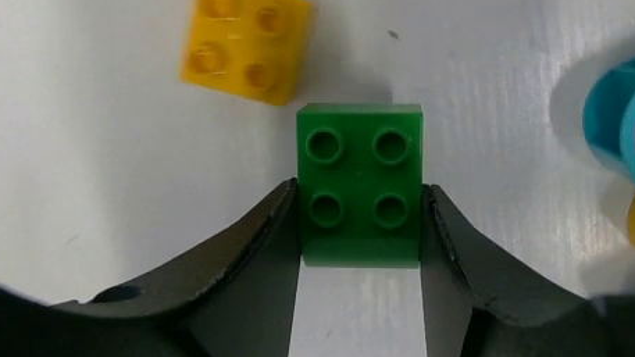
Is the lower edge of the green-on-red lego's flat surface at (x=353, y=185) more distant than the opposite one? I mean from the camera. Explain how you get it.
Normal (right, down, forward): (-0.18, 0.20, -0.96)
Result: Yes.
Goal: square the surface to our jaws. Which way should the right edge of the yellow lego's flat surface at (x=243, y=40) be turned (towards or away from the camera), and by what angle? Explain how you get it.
Normal (right, down, forward): (-0.13, 0.26, -0.96)
Line between the fingertips: (0.99, 0.02, -0.13)
Result: 0 degrees.
